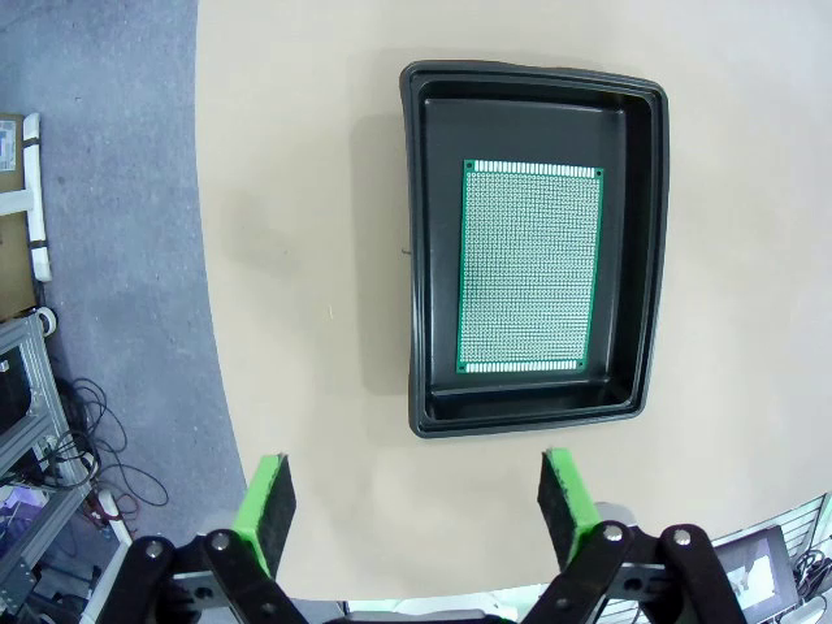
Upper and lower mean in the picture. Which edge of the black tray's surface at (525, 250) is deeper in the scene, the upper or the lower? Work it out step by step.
Normal (right, down, forward): (0.06, 0.30, -0.95)
Result: lower

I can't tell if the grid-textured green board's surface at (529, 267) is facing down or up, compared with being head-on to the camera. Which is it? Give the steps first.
Normal (right, down, forward): (0.06, 0.30, -0.95)
Result: down

